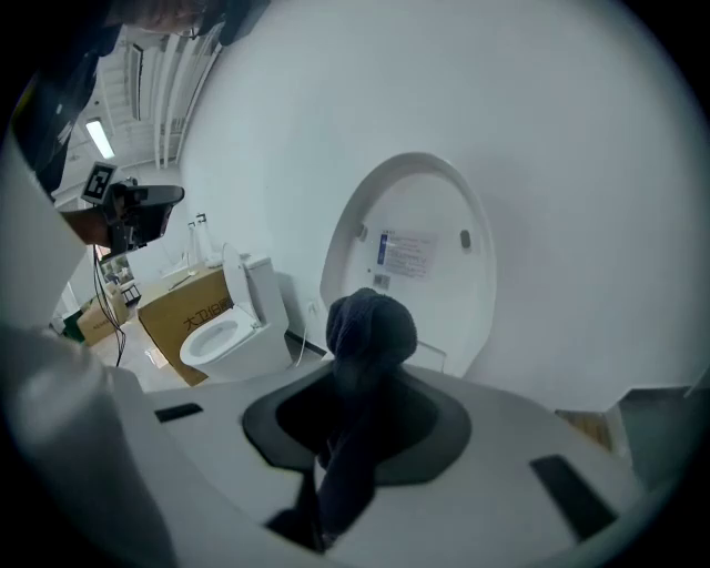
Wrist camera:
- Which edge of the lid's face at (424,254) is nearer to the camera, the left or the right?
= The right edge.
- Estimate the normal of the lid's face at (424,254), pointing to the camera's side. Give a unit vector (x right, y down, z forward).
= [-0.59, 0.27, -0.76]
